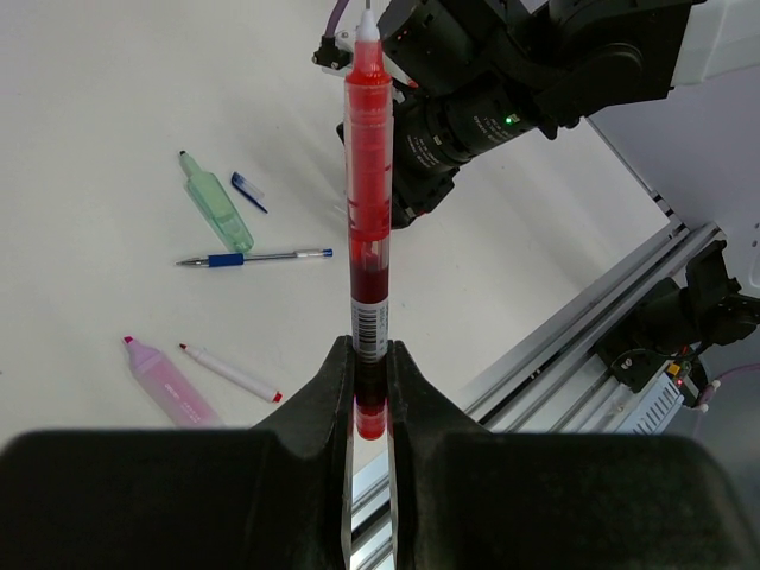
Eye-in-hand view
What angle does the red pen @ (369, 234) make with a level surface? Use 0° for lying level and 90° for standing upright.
55°.
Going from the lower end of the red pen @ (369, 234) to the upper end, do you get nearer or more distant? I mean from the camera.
Nearer.
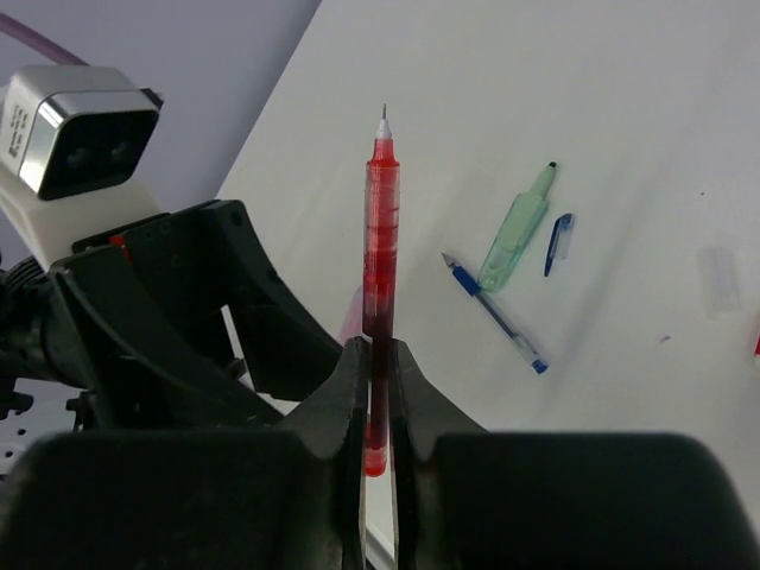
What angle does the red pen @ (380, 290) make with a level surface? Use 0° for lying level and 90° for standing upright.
28°.
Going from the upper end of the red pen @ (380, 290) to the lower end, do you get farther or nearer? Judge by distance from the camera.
Farther.
